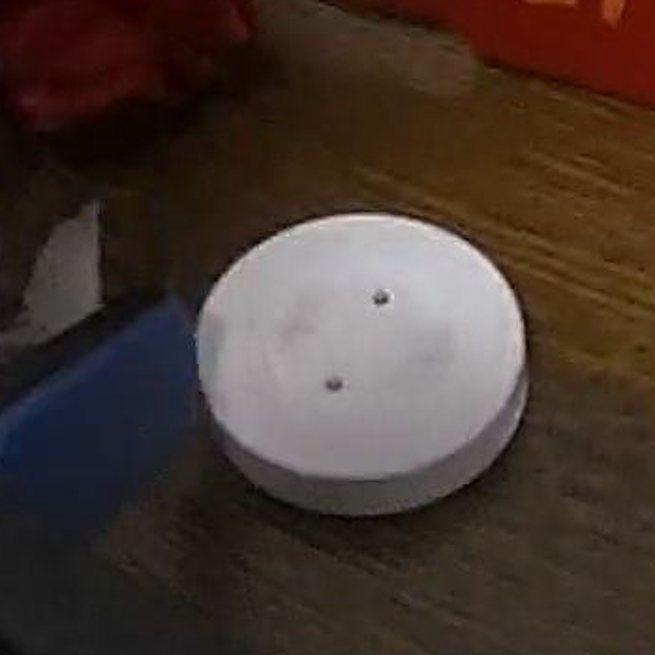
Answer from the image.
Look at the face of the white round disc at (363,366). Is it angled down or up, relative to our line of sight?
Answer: up
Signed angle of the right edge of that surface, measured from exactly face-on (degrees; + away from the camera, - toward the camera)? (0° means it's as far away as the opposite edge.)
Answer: -7
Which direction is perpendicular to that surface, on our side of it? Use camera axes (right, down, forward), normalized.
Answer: x=-0.12, y=-0.58, z=-0.80
